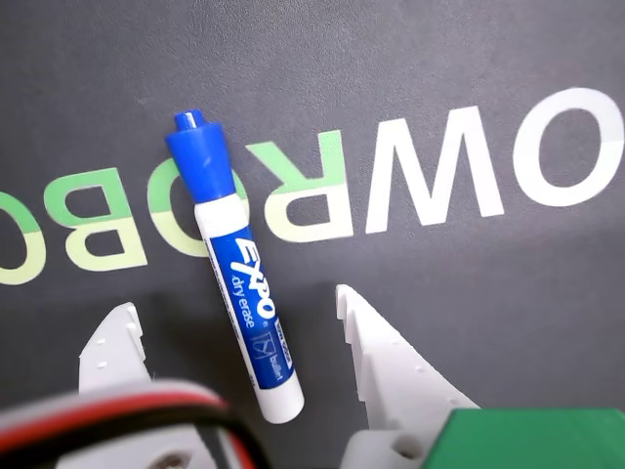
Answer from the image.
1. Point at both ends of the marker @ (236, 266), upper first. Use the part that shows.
(184, 112) and (288, 421)
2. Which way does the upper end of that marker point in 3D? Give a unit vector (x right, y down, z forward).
(-0.25, -0.93, -0.26)
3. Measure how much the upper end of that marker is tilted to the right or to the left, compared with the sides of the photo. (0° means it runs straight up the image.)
left by 19 degrees
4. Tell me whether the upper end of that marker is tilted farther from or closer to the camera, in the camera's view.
closer
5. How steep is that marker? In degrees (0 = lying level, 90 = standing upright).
1 degree
